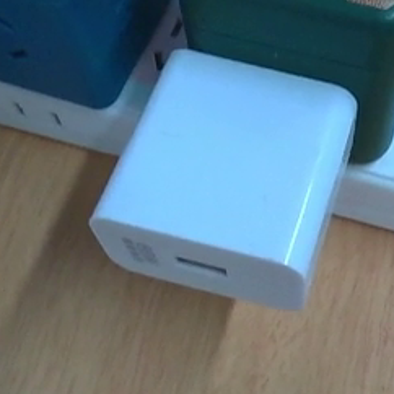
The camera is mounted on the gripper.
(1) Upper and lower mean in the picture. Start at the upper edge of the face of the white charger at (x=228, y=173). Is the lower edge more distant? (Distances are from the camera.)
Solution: no
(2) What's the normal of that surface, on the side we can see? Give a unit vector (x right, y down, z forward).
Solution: (-0.14, -0.49, -0.86)
